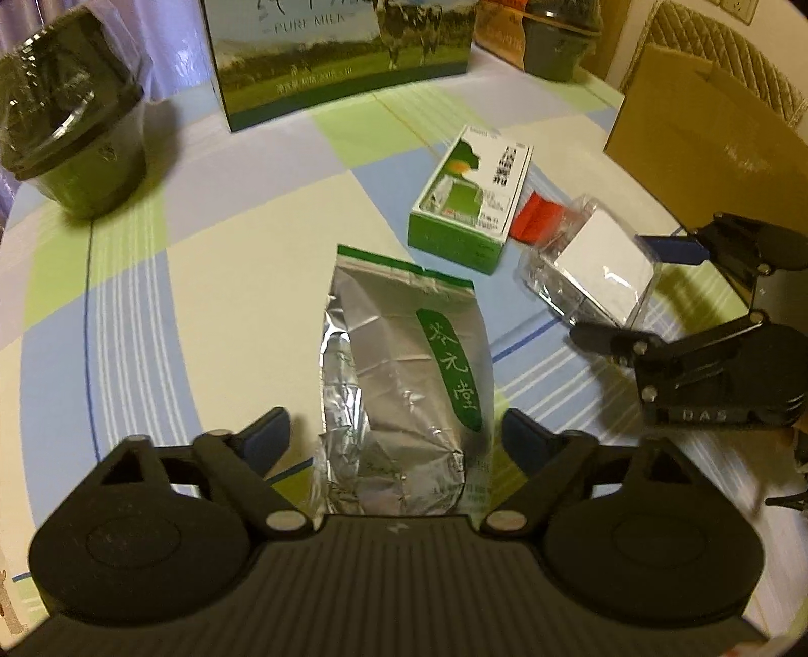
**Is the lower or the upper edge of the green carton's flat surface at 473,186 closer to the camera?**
the lower edge

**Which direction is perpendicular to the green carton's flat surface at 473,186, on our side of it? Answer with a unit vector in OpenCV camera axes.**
(0.06, -0.48, -0.88)

